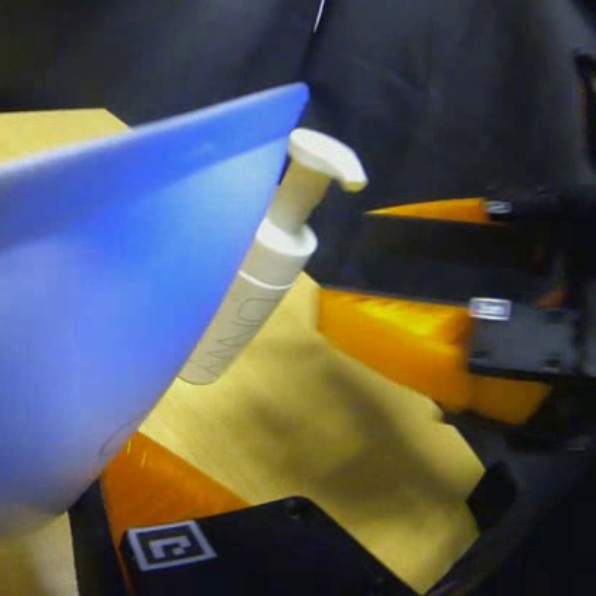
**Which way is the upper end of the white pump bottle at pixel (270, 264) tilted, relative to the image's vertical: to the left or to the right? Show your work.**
Ends: upper (326, 135); lower (195, 385)
Result: right

